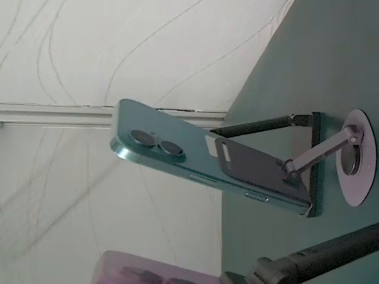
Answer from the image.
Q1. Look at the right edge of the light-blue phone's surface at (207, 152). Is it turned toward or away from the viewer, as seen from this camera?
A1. Away

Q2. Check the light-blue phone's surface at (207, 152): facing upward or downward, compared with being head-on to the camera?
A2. Up

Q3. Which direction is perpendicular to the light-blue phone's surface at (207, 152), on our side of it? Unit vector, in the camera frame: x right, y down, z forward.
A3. [0.47, -0.78, -0.41]

